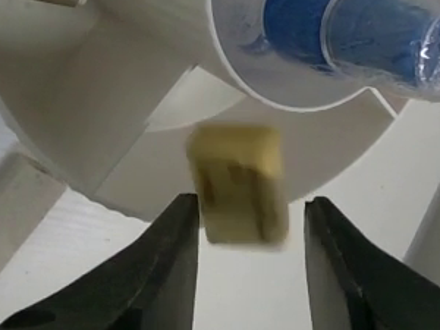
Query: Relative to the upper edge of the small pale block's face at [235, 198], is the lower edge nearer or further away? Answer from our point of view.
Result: Further away
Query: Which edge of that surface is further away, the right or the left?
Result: Left
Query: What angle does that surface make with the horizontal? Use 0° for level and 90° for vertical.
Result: 45°
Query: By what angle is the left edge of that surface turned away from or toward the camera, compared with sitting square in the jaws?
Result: 14° away
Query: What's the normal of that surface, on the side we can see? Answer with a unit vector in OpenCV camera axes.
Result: [-0.29, 0.50, -0.82]
